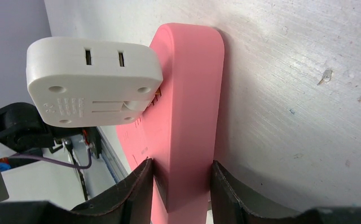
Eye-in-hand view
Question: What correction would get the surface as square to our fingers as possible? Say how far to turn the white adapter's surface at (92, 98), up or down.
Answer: Turn it 26 degrees up

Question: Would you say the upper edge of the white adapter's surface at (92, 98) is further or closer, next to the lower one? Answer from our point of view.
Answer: Closer

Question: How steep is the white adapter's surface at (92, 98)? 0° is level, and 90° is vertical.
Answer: 77 degrees

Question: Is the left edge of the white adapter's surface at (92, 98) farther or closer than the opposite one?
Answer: Closer

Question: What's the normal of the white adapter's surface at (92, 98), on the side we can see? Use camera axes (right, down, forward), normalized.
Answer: [0.20, 0.92, -0.35]

